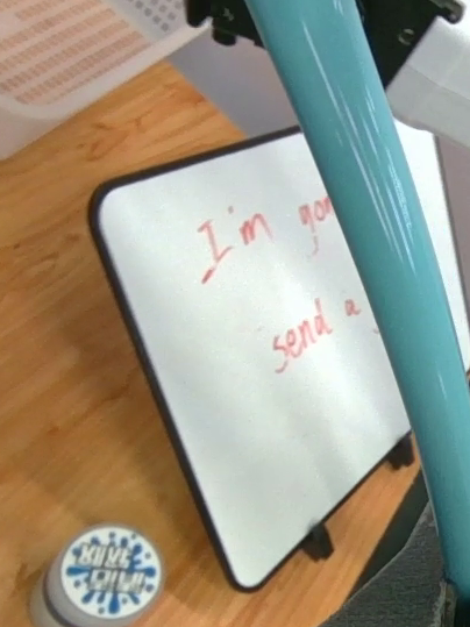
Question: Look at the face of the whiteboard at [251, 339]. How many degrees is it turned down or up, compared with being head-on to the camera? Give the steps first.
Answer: Normal (right, down, forward): (0.72, -0.03, -0.69)
Result: Up by 1 deg

